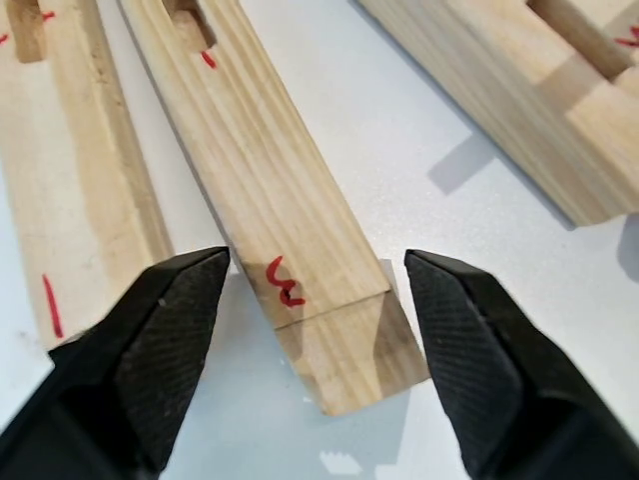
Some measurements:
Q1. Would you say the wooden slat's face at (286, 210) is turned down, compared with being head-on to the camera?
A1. no

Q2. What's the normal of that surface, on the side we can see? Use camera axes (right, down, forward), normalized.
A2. (0.04, -0.19, -0.98)

